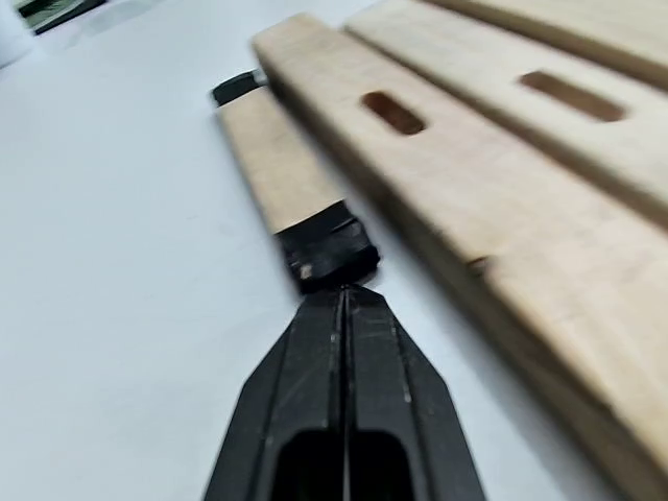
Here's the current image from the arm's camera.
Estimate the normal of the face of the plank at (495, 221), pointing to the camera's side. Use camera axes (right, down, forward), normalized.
(-0.22, -0.58, -0.79)
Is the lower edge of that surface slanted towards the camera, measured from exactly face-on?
yes
